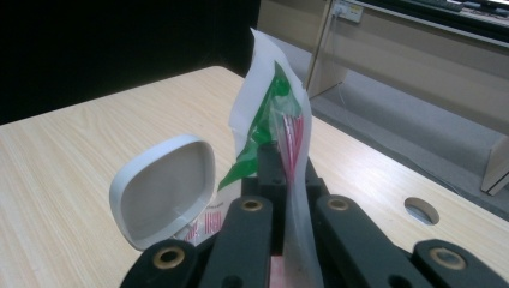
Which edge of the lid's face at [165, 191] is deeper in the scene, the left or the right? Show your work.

Normal (right, down, forward): x=0.78, y=0.51, z=-0.37
Result: the right edge

